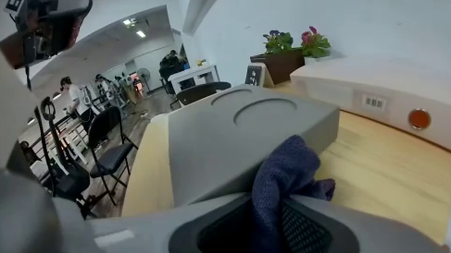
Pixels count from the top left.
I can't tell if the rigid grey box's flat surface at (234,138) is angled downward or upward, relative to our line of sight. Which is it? up
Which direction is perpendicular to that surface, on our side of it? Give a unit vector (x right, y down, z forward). x=-0.34, y=-0.83, z=-0.44
